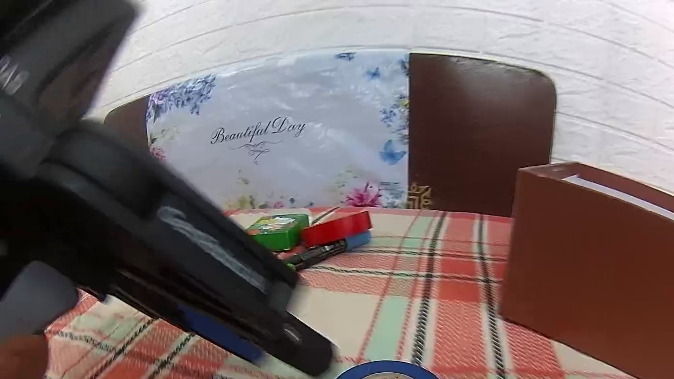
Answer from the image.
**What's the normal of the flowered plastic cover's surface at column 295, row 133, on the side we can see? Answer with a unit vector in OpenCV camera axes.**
[-0.27, 0.14, -0.95]

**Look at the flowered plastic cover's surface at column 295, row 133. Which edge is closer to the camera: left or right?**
Right

